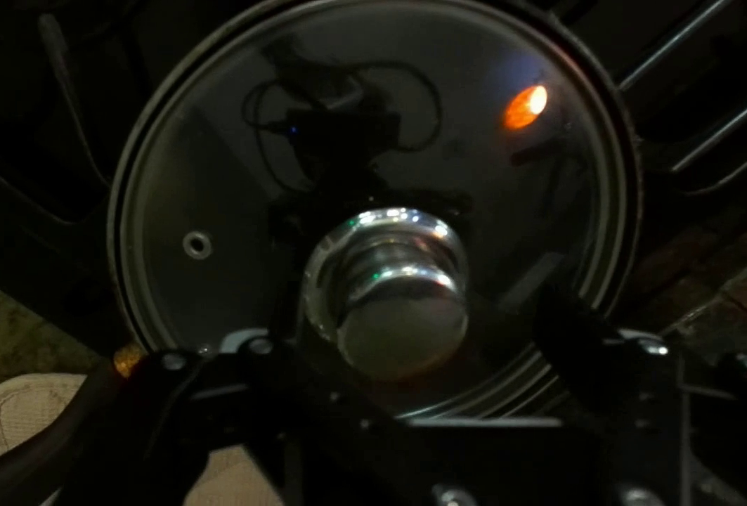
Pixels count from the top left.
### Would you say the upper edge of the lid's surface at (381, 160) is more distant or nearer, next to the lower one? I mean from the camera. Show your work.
Normal (right, down, forward): x=0.14, y=0.45, z=-0.88
Result: Nearer.

